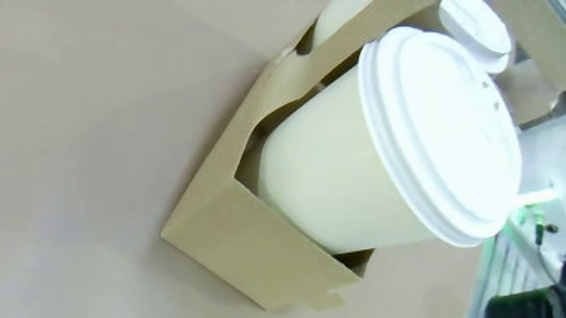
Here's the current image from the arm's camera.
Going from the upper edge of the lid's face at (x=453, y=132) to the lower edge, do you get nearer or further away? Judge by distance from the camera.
nearer

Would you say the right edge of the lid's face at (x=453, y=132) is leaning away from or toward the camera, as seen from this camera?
away

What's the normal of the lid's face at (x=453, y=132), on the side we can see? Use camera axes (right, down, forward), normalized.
[0.51, -0.35, -0.78]

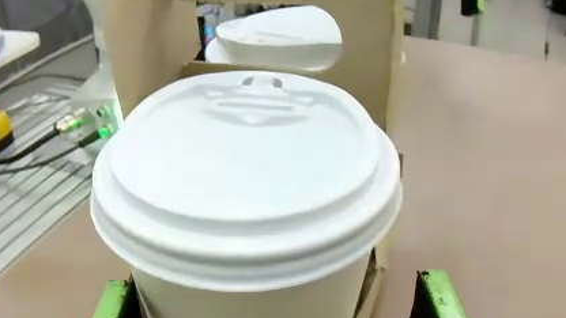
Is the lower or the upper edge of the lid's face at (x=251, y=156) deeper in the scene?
upper

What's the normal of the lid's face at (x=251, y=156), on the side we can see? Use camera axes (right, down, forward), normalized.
[-0.01, -0.78, -0.63]

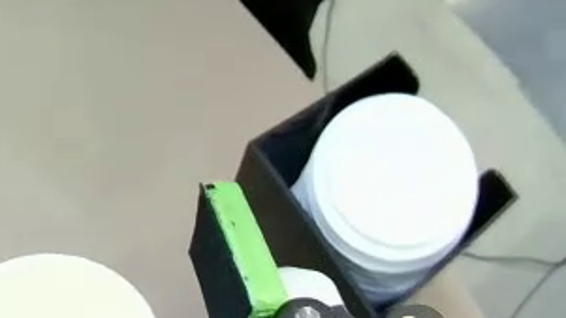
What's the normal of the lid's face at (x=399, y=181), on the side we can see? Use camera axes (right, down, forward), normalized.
[0.17, -0.39, -0.90]

